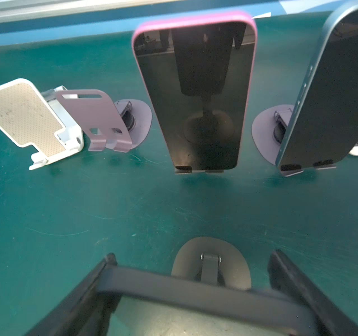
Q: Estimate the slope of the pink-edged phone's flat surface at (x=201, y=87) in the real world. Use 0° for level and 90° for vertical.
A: 79°
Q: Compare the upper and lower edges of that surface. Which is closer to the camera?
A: Upper
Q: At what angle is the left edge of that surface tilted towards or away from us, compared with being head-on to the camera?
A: 0°
